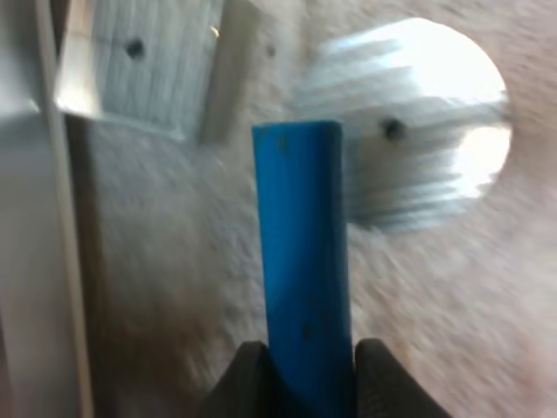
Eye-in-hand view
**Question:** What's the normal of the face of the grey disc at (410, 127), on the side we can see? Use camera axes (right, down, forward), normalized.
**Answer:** [-0.25, 0.22, -0.94]

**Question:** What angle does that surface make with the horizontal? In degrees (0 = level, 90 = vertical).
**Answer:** 1 deg.

